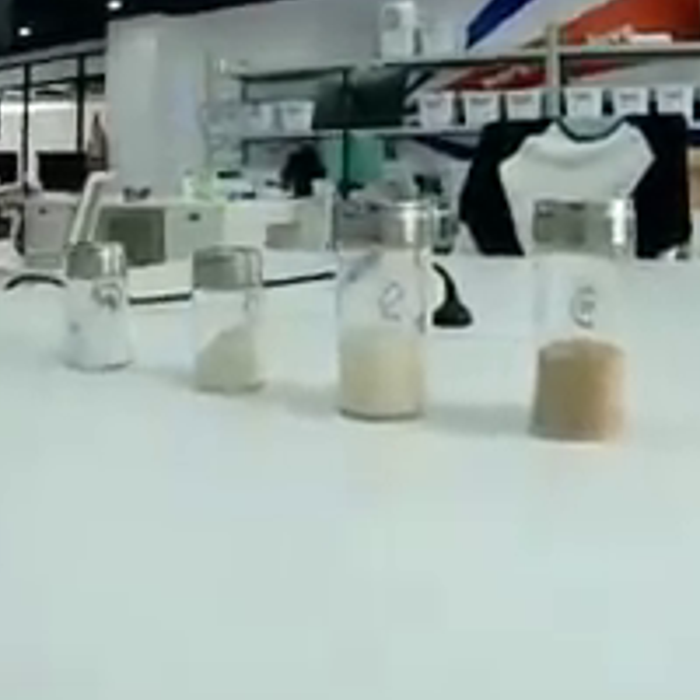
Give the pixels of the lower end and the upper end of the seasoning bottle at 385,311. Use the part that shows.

380,419 and 389,203

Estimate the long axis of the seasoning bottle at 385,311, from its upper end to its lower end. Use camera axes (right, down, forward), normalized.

[-0.04, 0.97, 0.23]

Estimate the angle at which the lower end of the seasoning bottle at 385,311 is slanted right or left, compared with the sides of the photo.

2 deg left.

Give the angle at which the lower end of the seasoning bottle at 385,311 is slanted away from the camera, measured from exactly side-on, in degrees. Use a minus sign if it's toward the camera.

10

